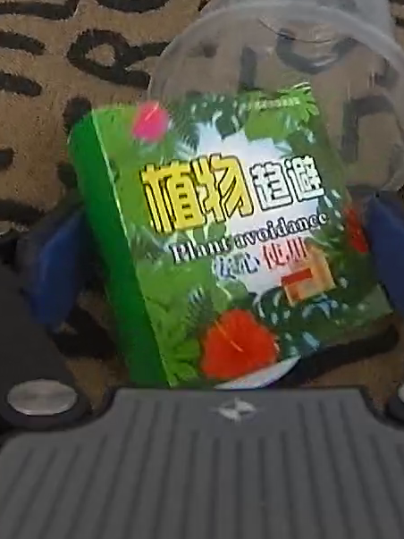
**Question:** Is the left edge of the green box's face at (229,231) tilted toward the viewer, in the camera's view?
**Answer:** yes

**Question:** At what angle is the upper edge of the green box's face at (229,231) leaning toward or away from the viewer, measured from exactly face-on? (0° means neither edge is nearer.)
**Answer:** 1° toward

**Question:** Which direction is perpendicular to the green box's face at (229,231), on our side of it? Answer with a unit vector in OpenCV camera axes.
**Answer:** x=0.13, y=0.07, z=-0.99

